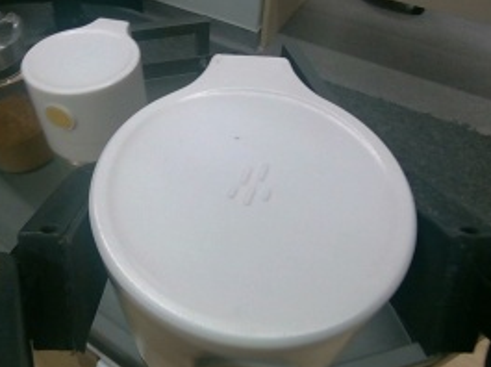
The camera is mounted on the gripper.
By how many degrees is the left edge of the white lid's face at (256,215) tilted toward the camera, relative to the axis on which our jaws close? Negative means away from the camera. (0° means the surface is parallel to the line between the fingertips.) 0
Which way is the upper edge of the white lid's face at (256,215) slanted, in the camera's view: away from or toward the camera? Away
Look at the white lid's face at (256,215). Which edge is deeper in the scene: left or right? Right
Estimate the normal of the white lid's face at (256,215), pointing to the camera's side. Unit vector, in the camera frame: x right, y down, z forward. x=0.10, y=-0.60, z=-0.80
